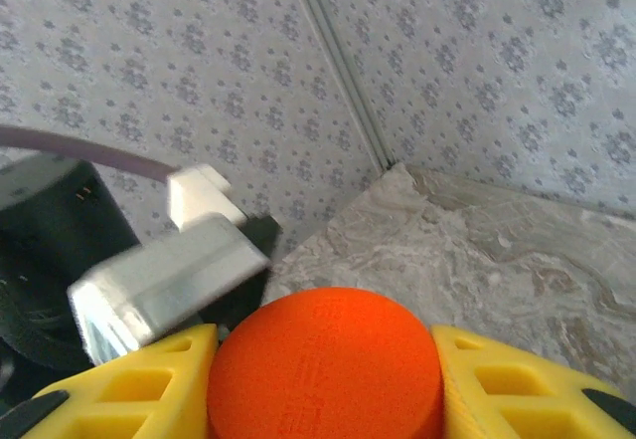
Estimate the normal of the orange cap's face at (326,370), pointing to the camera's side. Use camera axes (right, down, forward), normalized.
(-0.07, -0.82, -0.57)
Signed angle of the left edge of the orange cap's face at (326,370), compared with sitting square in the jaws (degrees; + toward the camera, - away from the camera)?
-3
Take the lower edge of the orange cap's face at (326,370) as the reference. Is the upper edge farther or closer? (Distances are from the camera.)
farther
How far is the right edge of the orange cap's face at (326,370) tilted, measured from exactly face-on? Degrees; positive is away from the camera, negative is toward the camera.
-4
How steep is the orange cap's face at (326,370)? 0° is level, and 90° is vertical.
21°
